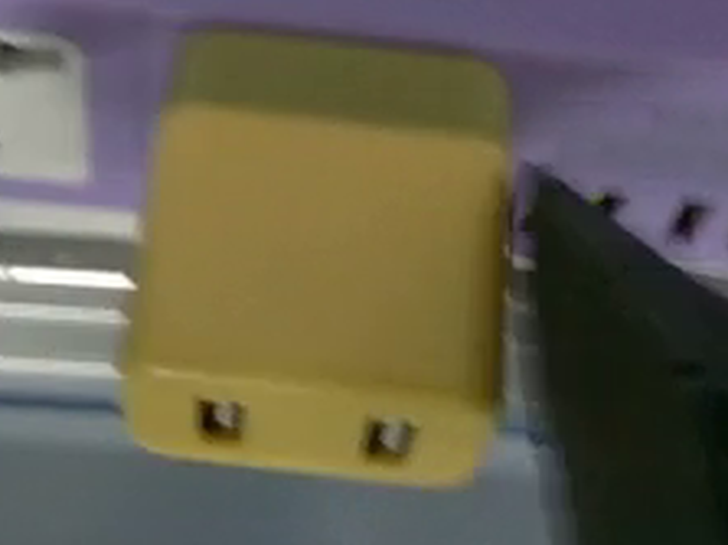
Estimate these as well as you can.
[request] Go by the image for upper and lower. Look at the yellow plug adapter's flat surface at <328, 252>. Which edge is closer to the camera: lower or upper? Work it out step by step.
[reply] Normal (right, down, forward): [0.08, -0.36, -0.93]
Result: The lower edge.
